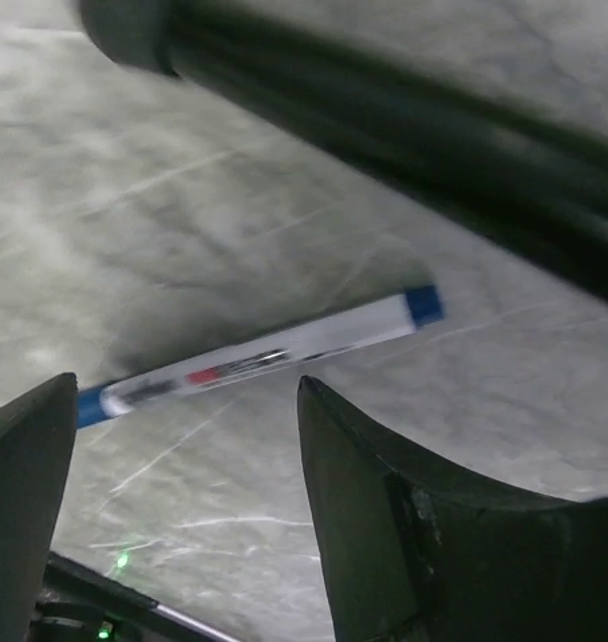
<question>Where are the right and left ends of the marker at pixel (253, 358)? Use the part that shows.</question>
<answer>(441, 303) and (74, 409)</answer>
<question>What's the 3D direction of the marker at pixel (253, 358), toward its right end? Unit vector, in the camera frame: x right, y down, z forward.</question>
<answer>[0.92, -0.29, -0.28]</answer>
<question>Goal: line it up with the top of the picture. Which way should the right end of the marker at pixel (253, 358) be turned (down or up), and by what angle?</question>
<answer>Turn it down by 16°.</answer>
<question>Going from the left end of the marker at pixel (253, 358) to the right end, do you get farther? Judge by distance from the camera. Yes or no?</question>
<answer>No.</answer>
